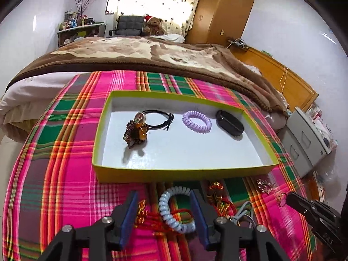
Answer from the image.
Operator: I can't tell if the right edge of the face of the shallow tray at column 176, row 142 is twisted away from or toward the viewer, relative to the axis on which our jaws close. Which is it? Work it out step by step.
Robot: Normal (right, down, forward): [0.26, -0.71, -0.65]
Line between the fingertips: [1.00, 0.02, 0.09]
Result: away
